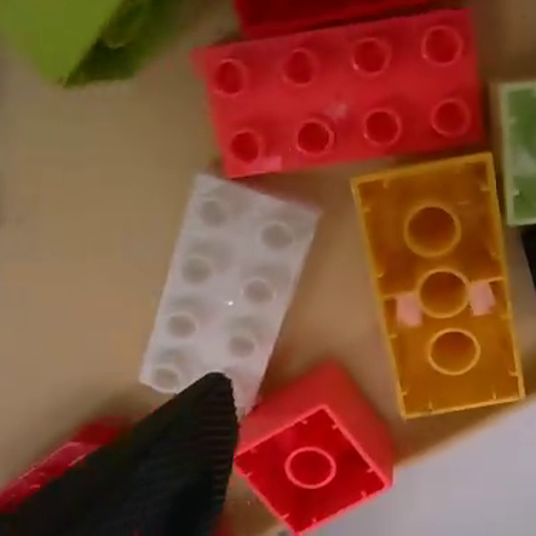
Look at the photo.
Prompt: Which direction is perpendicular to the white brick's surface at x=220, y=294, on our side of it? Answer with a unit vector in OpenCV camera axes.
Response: (-0.32, 0.34, -0.88)

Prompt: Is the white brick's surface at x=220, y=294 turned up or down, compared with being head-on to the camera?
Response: down

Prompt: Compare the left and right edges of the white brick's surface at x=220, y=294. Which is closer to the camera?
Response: right

